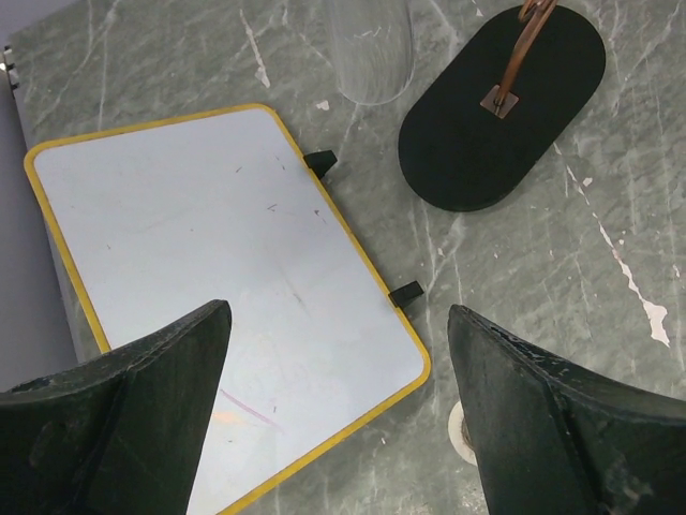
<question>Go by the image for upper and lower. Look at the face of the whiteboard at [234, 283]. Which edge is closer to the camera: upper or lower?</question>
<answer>Lower.</answer>
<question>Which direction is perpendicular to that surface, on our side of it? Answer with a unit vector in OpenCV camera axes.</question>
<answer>x=0.34, y=-0.45, z=-0.83</answer>
